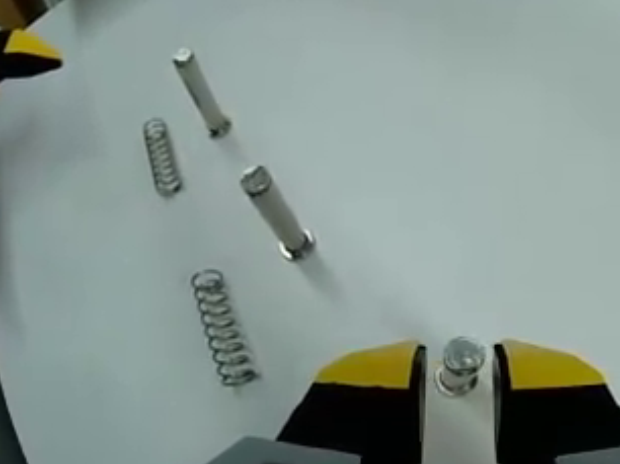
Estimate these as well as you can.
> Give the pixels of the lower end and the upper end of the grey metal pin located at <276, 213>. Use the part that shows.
<304, 256> and <249, 168>
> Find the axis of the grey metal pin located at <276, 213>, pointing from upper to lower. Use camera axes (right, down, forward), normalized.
(0.27, 0.47, 0.84)
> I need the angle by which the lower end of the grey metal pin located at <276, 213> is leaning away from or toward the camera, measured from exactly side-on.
Away by 54°.
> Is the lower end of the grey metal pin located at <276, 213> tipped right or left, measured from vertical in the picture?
Right.
